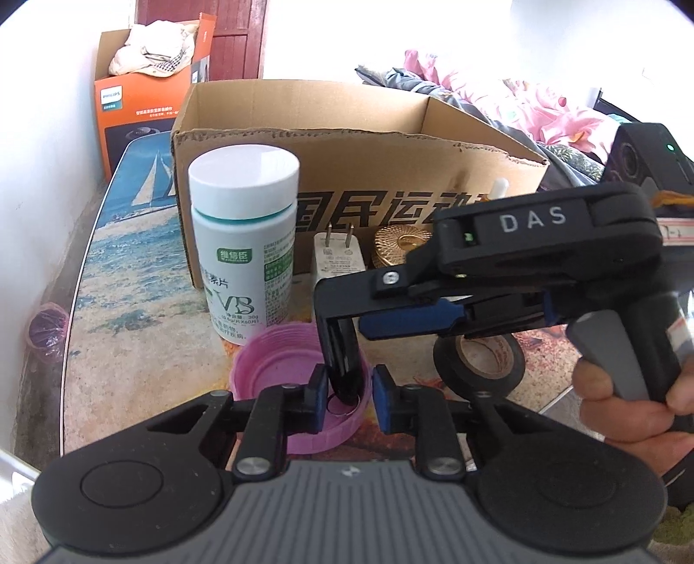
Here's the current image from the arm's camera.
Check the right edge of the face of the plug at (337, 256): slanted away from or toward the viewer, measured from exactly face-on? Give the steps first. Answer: Normal (right, down, forward): x=0.16, y=-0.71, z=-0.69
Result: away
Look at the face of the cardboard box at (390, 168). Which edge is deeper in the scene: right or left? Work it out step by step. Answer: Normal (right, down, forward): x=0.35, y=0.69, z=-0.63
Result: right
